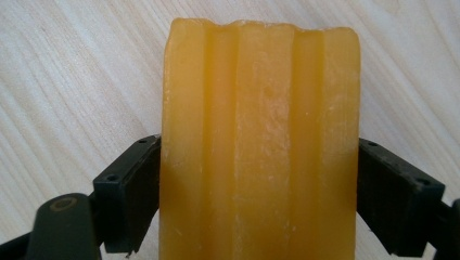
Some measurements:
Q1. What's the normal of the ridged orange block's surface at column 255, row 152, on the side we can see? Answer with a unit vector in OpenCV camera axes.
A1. (0.02, 0.01, -1.00)

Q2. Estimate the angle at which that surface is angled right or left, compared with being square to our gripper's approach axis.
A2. 0°.

